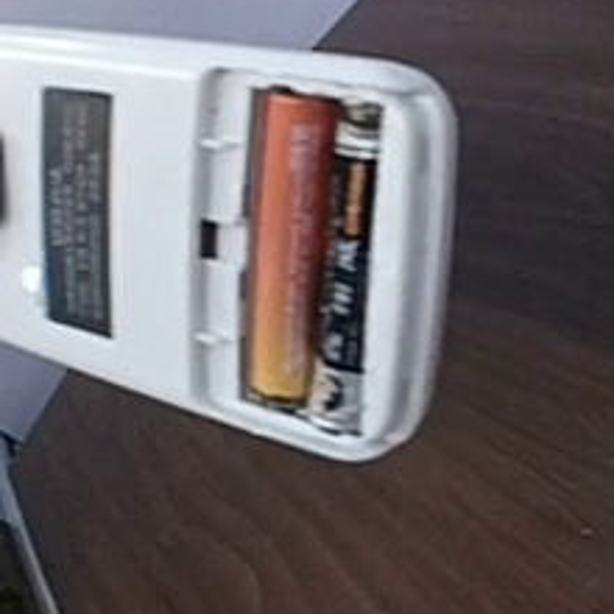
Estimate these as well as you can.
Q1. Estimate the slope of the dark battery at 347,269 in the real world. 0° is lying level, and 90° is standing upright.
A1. 38°.

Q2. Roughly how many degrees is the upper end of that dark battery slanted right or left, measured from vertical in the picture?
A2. Right by 4°.

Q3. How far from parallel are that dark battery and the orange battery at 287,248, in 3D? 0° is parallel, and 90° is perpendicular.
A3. 2°.

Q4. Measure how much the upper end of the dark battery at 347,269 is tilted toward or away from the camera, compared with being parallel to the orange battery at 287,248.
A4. Away by 1°.

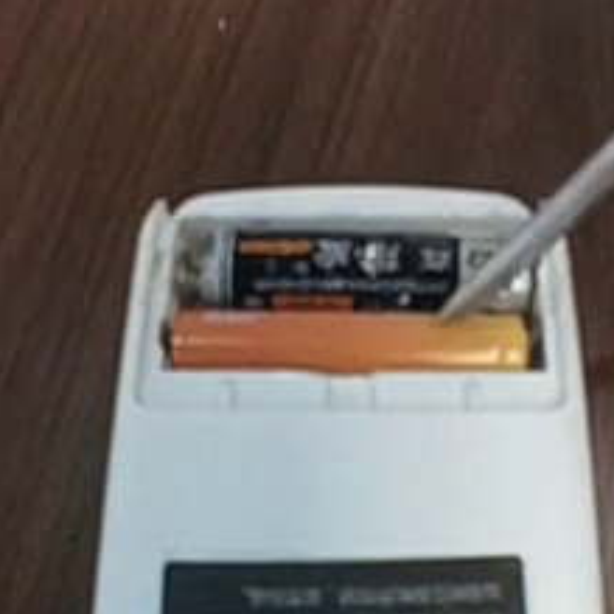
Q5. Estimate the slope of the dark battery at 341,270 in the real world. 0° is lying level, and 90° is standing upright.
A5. 9°.

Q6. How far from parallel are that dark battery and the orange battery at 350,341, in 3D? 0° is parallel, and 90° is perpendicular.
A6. 0°.

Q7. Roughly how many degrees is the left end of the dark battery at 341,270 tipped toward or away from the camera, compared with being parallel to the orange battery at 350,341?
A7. 0°.

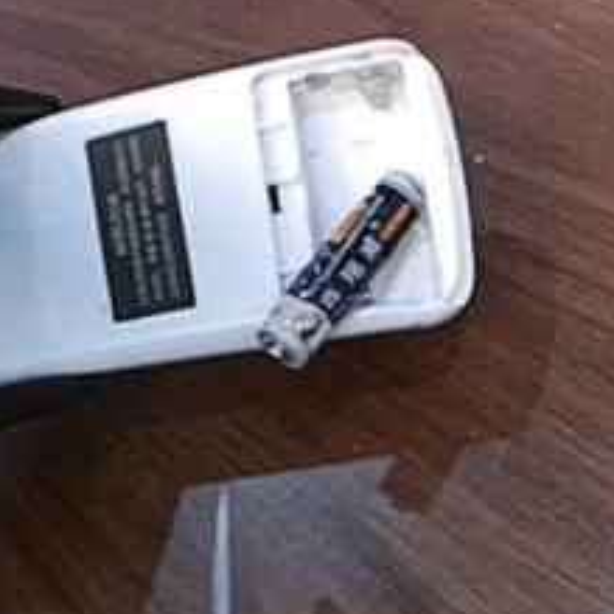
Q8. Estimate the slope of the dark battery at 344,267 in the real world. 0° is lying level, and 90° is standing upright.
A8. 4°.

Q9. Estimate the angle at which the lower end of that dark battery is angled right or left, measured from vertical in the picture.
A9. Left by 39°.

